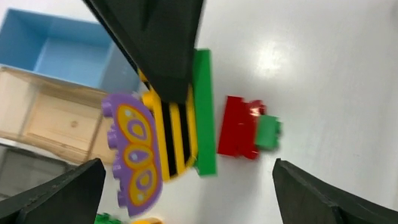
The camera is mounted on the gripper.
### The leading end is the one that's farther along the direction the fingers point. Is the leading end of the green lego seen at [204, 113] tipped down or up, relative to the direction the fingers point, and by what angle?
55° up

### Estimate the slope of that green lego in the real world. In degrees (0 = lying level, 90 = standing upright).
26°

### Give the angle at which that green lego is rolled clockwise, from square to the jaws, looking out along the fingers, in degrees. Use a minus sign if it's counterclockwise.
-3

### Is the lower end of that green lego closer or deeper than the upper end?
deeper

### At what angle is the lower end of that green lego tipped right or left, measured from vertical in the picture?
3° right

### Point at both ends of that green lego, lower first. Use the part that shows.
[207, 175] and [201, 49]

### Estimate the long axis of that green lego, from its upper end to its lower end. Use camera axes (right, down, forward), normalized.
[0.05, 0.98, 0.20]

